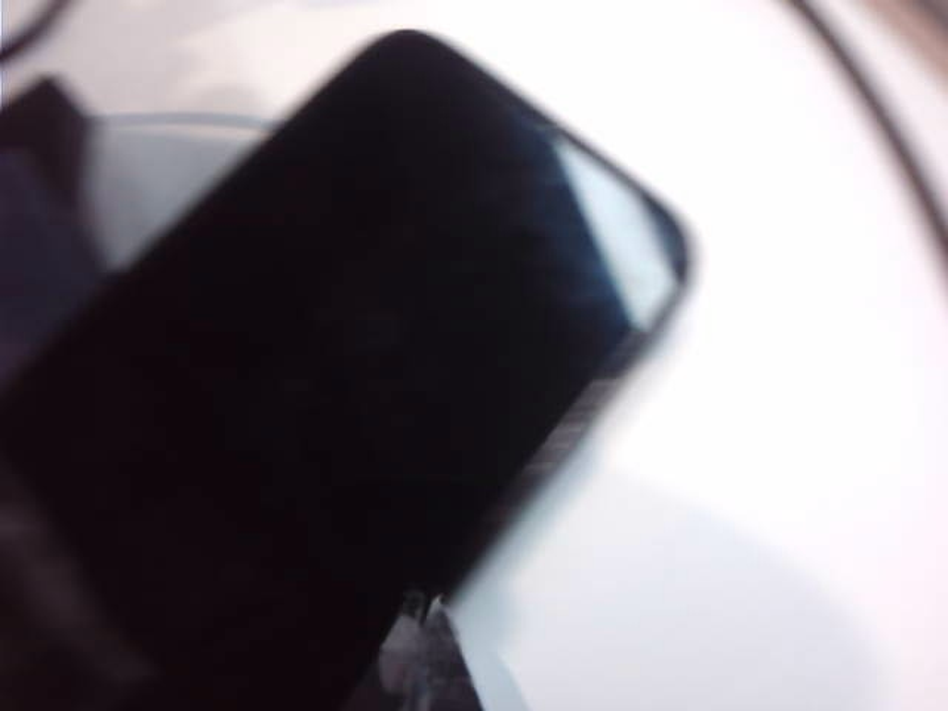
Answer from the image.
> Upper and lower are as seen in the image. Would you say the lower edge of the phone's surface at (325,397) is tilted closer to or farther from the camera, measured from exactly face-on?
Closer to the camera.
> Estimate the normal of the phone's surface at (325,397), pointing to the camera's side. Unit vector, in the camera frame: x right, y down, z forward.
x=-0.04, y=-0.30, z=-0.95
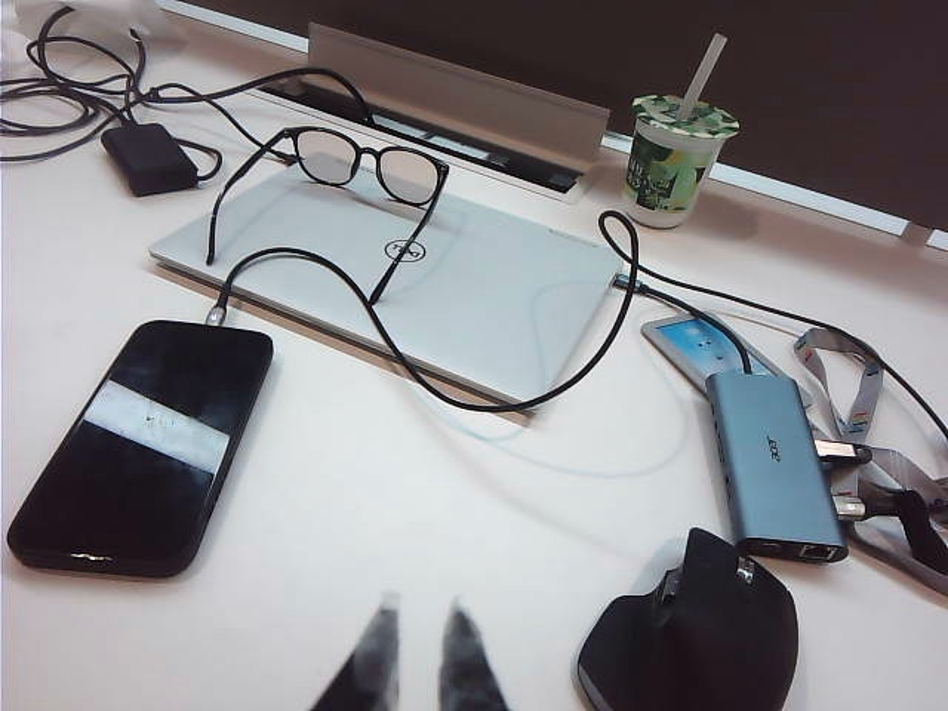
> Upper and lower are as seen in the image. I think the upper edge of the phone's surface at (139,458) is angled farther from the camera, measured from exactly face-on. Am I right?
Yes.
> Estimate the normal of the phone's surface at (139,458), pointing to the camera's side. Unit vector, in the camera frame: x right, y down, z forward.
x=0.12, y=-0.74, z=-0.66
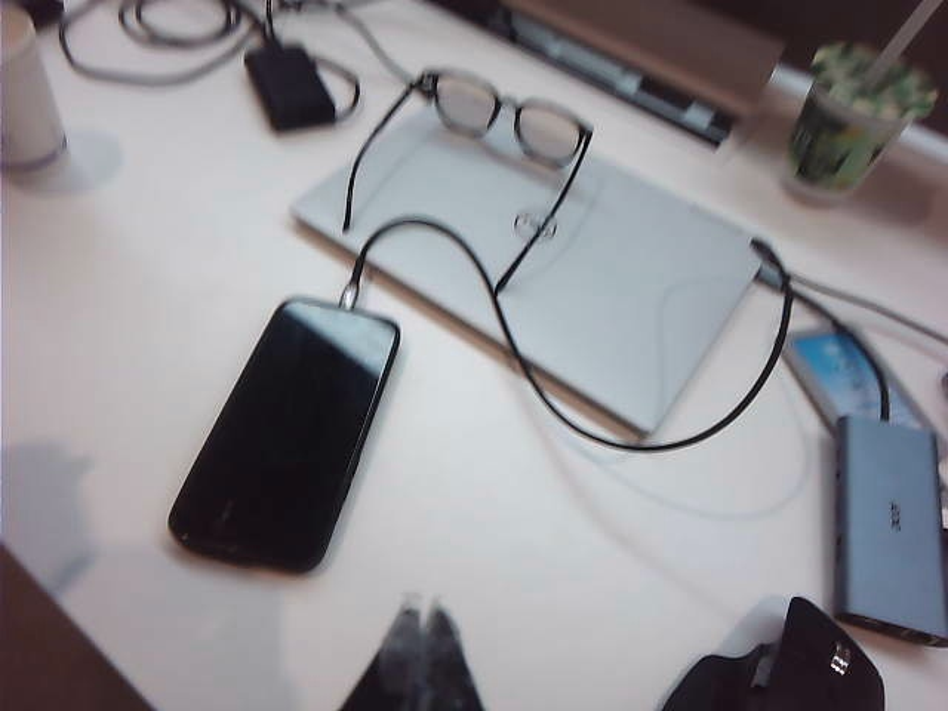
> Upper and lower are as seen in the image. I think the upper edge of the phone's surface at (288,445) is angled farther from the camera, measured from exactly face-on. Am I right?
Yes.
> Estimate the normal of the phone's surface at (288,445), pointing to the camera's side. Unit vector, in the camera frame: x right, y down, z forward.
x=0.09, y=-0.58, z=-0.81
